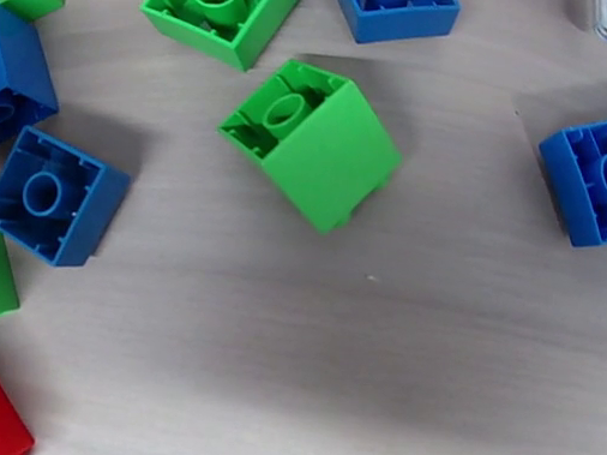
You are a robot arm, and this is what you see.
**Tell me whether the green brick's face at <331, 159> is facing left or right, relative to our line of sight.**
Right.

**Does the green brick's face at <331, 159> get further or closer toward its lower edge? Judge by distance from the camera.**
Further.

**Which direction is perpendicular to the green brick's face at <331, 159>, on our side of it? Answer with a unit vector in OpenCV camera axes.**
x=0.43, y=0.43, z=-0.79

